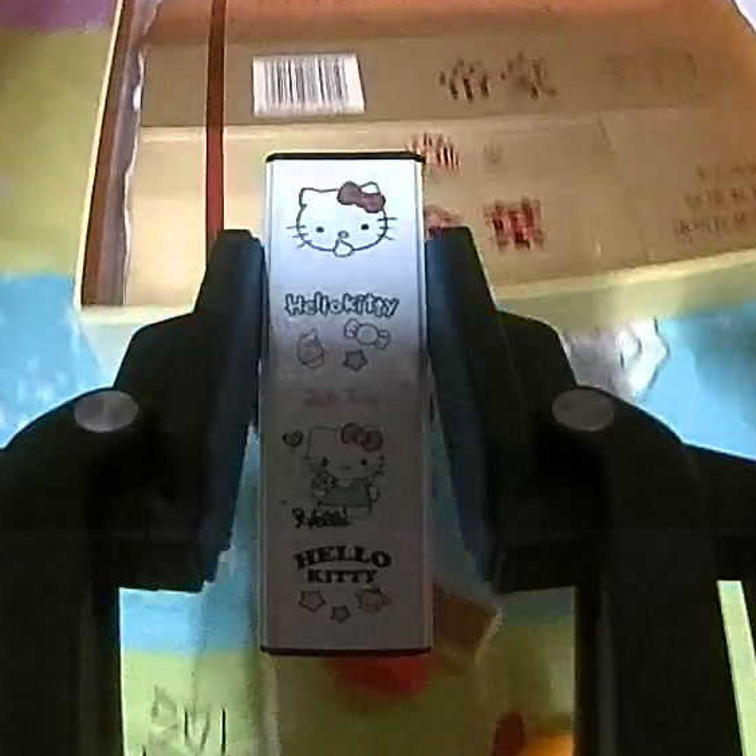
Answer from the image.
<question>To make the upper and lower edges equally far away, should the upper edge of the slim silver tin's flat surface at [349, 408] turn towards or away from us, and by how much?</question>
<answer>Turn it towards us by 5°.</answer>
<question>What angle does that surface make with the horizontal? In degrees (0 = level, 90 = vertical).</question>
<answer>18°.</answer>
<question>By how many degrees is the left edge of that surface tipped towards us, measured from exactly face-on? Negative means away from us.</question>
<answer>5</answer>
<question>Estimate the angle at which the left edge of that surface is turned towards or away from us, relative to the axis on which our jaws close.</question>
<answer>Towards us by 4°.</answer>
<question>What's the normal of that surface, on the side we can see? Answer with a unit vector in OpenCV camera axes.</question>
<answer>(0.11, -0.13, -0.99)</answer>
